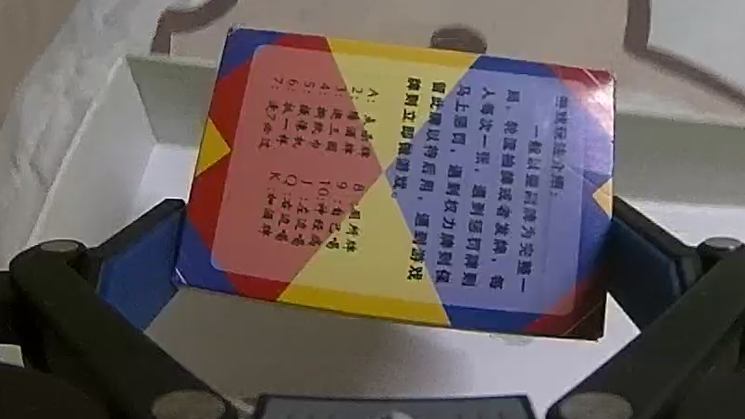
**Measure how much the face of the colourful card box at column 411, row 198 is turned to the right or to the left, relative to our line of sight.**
0 deg

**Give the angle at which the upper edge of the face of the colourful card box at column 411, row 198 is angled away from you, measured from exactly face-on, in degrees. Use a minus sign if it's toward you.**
12

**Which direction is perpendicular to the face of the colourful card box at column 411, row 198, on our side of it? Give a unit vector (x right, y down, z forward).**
[-0.05, -0.20, -0.98]

